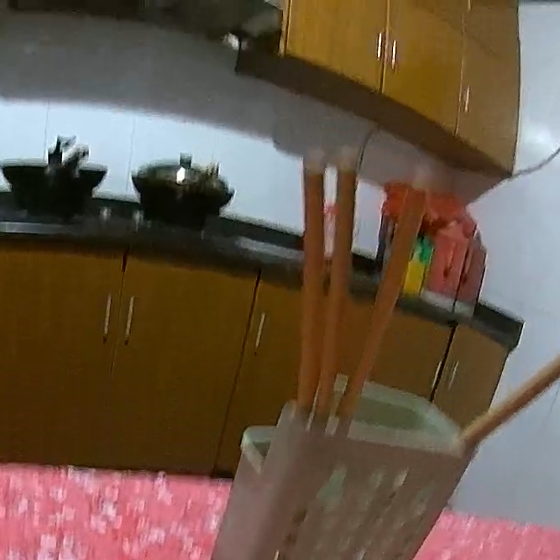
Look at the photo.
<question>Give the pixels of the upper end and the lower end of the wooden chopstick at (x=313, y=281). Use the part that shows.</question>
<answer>(x=311, y=151) and (x=304, y=412)</answer>
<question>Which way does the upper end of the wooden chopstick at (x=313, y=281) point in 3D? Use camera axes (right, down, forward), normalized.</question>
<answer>(0.03, -0.90, -0.44)</answer>
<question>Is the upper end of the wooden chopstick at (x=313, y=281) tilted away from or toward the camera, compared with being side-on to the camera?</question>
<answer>toward the camera</answer>
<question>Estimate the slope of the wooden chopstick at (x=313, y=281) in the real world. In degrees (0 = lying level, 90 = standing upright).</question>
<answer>66 degrees</answer>
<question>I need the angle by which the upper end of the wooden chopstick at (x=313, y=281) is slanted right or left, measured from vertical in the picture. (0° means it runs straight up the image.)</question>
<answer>2 degrees right</answer>
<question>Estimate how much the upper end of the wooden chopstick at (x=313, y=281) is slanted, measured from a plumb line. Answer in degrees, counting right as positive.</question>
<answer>-11</answer>
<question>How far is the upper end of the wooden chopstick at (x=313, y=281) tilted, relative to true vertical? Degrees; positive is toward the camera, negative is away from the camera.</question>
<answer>22</answer>
